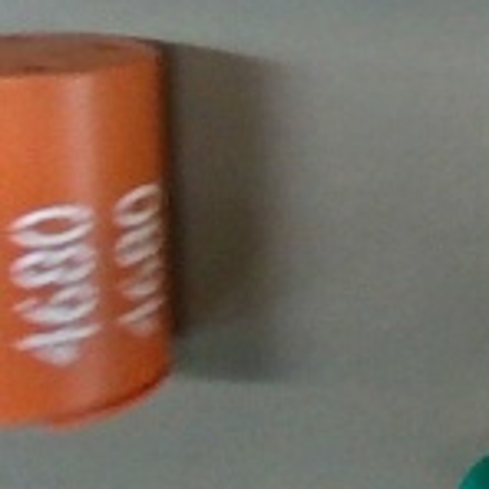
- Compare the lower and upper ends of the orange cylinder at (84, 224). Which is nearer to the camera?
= the upper end
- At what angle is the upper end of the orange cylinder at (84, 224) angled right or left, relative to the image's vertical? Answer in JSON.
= {"direction": "left", "degrees": 1}
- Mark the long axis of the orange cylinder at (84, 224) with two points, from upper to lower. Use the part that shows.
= (82, 34) and (86, 420)
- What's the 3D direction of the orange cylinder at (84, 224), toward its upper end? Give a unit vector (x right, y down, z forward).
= x=-0.03, y=-0.96, z=-0.29
